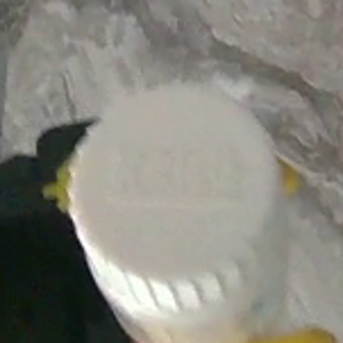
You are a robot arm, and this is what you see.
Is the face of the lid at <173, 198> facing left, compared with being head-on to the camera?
yes
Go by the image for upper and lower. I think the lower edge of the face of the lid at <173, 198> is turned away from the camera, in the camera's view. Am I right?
no
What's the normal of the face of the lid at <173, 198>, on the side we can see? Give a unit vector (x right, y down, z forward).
x=-0.13, y=-0.39, z=-0.91
